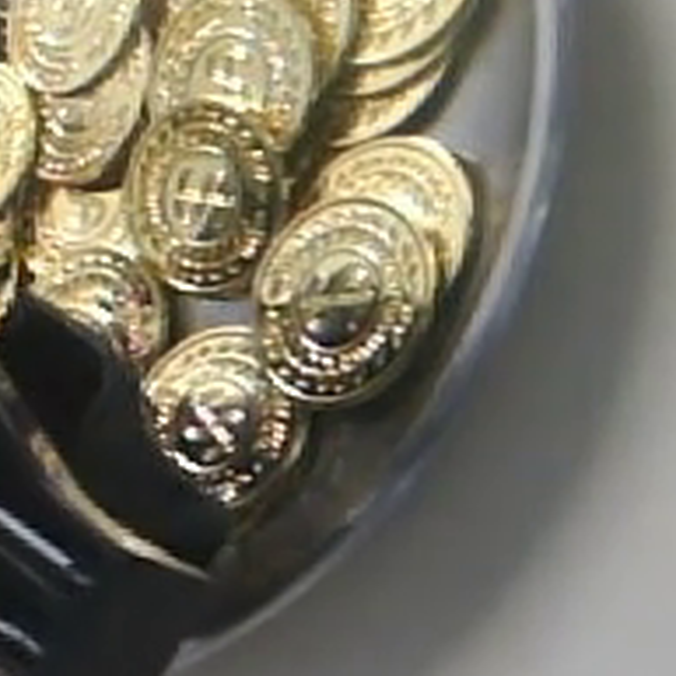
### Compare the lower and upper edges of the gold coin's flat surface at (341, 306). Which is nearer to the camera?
lower

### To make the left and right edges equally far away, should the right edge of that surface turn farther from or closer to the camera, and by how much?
turn it 36° farther from the camera

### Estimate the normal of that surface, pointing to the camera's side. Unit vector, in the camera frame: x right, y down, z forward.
x=-0.58, y=-0.16, z=-0.80

